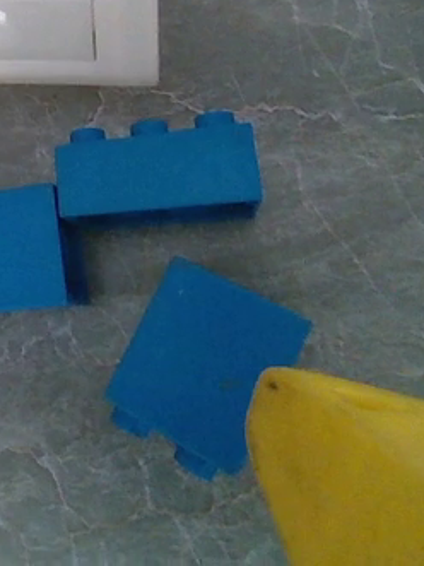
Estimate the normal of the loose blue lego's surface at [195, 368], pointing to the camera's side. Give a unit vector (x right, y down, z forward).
x=0.00, y=-0.04, z=-1.00
